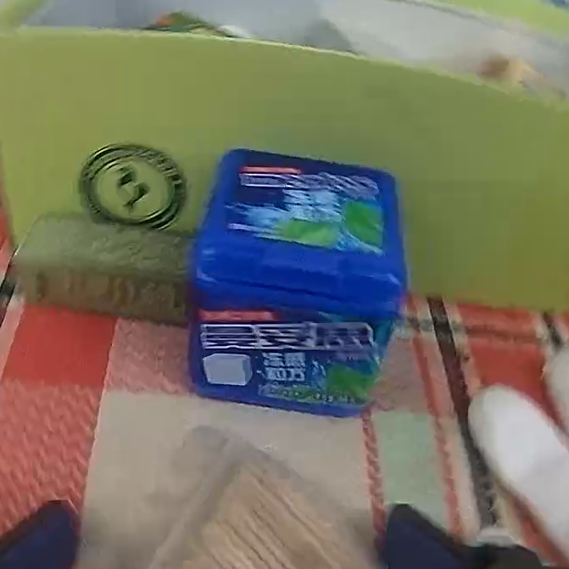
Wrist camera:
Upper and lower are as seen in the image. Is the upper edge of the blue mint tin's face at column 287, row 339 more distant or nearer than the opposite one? Nearer
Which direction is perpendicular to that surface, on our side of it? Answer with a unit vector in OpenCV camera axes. x=-0.08, y=0.64, z=-0.76
